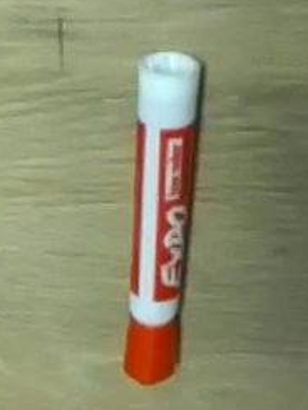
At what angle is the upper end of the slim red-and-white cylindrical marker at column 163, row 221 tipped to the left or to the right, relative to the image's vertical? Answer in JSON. {"direction": "right", "degrees": 3}
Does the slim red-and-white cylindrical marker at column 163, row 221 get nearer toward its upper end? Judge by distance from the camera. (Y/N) Y
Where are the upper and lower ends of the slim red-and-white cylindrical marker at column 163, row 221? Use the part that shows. column 172, row 50 and column 153, row 386
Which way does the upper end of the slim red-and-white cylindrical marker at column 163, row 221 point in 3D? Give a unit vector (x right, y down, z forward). (0.04, -0.86, -0.51)
